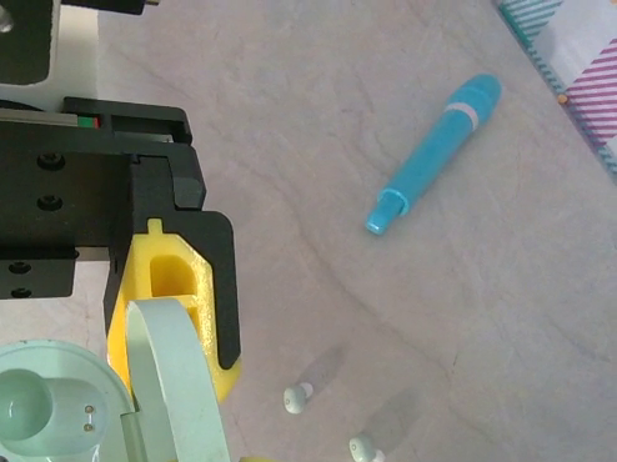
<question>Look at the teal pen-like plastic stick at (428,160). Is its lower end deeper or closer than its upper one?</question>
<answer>closer</answer>
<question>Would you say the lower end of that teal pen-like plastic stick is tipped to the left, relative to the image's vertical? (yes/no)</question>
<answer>yes</answer>
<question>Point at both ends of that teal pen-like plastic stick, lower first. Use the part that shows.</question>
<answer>(371,231) and (494,77)</answer>
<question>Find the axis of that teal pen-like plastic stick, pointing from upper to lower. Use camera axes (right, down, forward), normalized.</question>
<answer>x=-0.55, y=0.65, z=-0.52</answer>
